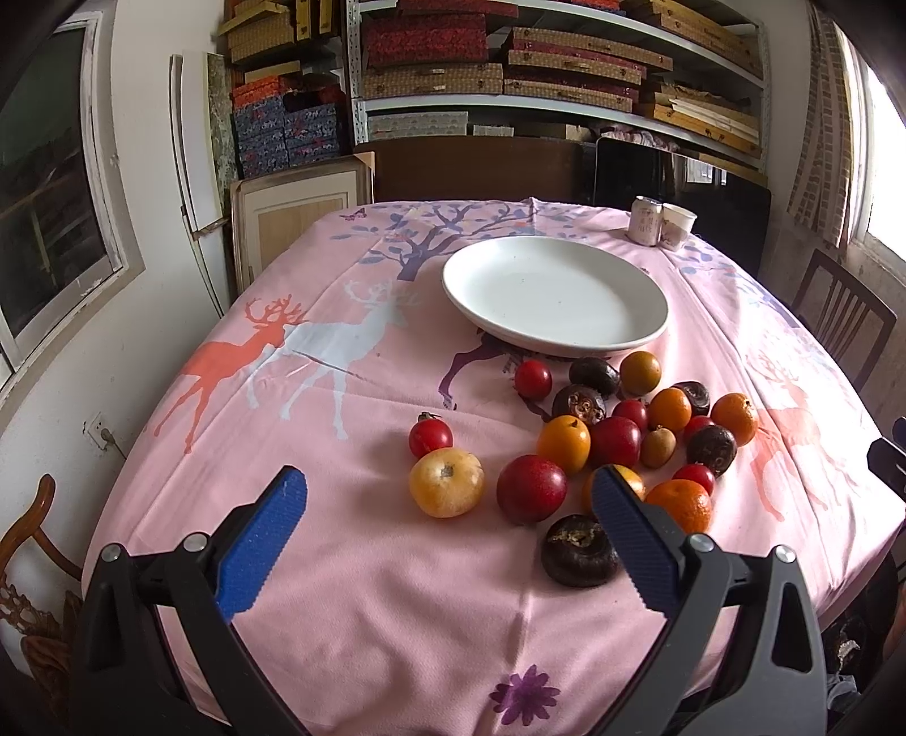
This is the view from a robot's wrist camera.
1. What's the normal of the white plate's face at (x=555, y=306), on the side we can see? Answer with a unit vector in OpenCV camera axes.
x=0.00, y=-0.75, z=-0.66
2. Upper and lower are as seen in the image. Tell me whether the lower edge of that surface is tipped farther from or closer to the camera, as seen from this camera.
closer
